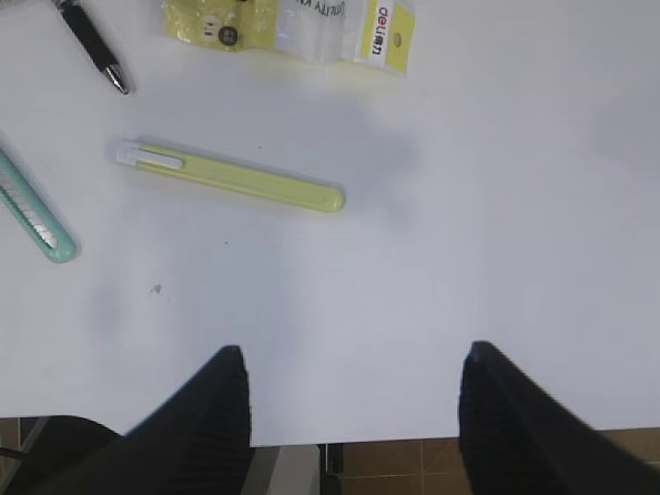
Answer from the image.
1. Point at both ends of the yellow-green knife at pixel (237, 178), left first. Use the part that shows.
(118, 148) and (344, 204)
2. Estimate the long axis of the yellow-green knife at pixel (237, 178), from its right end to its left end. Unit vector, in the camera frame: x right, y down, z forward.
[-0.97, -0.23, -0.03]
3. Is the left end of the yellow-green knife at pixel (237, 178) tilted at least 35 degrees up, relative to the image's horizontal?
No
